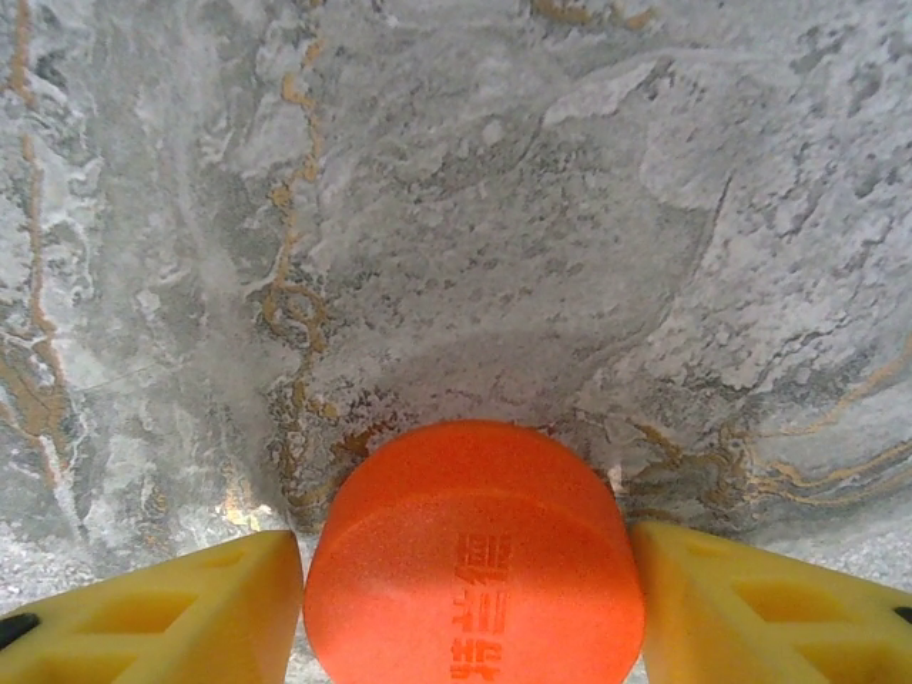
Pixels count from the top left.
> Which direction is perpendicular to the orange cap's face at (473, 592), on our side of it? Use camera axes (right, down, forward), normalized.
x=-0.02, y=0.29, z=-0.96
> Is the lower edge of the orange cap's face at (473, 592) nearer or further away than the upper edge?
further away
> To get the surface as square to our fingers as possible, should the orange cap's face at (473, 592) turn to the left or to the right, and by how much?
turn it right by 1°
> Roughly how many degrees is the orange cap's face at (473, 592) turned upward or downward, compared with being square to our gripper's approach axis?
up by 8°
